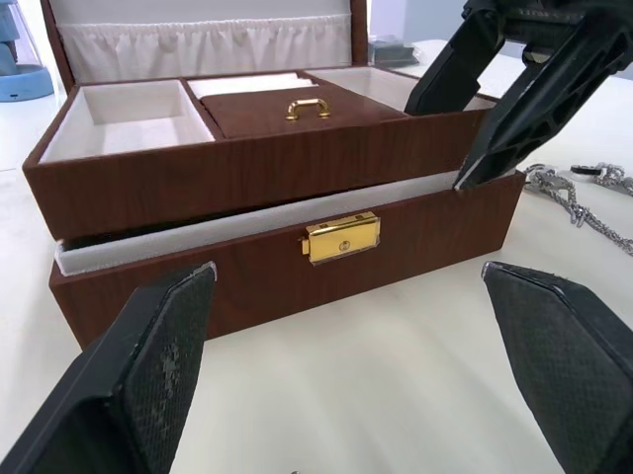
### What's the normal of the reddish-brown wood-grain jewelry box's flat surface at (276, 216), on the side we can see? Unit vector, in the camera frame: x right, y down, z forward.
x=0.38, y=0.42, z=-0.83

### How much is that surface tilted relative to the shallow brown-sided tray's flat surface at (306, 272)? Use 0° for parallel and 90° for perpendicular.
7°

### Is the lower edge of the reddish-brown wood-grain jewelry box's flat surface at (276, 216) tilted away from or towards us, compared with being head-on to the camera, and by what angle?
23° away from us

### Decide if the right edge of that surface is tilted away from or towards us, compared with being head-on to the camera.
away from us

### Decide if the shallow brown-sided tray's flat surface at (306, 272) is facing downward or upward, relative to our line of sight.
downward

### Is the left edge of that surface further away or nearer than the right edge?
nearer

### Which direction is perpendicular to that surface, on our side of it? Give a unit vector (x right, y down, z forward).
x=0.38, y=0.52, z=-0.76

